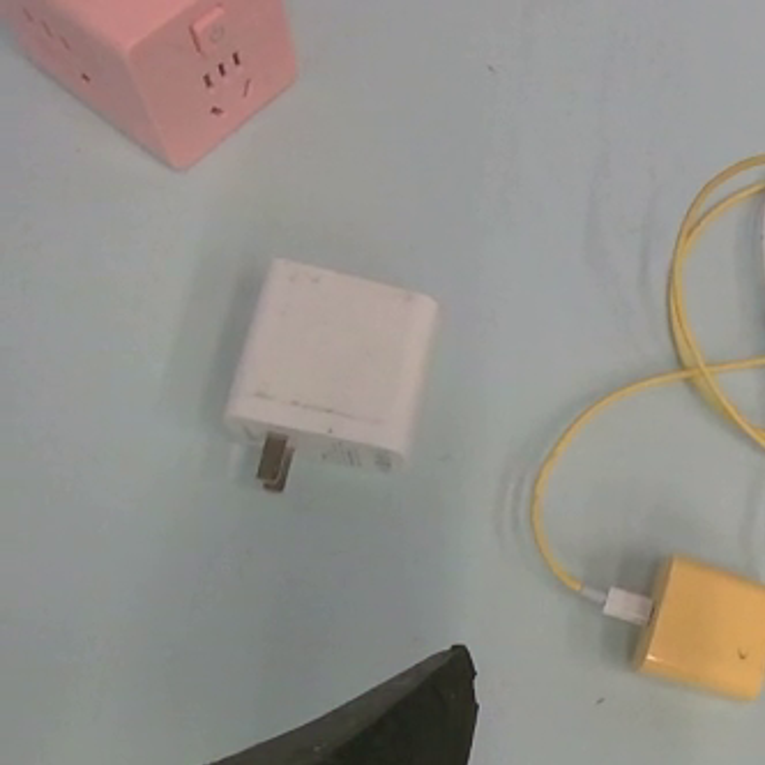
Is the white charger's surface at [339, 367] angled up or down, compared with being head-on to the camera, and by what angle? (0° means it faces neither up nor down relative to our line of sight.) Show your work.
Normal (right, down, forward): [-0.04, -0.38, -0.92]
Result: Up by 23°.
